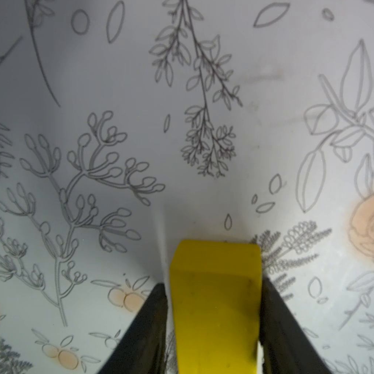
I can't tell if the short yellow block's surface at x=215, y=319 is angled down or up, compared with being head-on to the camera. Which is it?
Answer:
down
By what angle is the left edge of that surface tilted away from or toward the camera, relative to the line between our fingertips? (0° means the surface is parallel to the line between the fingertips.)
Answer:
away from the camera by 6 deg
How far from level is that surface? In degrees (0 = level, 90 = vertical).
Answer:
2 deg
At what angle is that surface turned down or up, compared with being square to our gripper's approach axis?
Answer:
up by 9 deg
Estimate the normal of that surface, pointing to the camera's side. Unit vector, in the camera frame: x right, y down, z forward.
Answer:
[-0.19, 0.41, -0.89]
